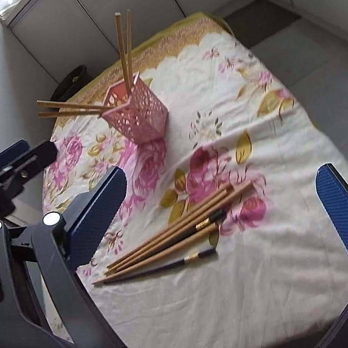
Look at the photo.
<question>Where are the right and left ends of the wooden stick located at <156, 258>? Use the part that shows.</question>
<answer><216, 225> and <93, 284></answer>
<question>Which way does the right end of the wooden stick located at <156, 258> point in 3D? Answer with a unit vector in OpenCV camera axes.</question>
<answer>(0.78, -0.54, -0.30)</answer>
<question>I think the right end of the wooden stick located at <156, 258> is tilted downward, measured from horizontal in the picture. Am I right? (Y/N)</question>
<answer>N</answer>
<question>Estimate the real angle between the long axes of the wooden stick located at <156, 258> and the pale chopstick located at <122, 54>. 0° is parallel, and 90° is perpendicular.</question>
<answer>60 degrees</answer>
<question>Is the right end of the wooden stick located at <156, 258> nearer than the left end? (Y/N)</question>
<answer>Y</answer>
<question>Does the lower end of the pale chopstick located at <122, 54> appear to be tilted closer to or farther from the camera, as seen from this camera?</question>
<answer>farther from the camera</answer>
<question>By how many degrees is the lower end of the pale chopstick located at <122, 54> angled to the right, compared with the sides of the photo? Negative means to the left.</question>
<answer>8</answer>
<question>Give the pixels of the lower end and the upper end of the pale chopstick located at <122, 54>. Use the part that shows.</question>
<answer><129, 95> and <117, 12></answer>
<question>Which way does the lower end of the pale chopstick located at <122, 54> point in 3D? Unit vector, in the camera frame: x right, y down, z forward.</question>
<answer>(0.10, 0.63, 0.77)</answer>
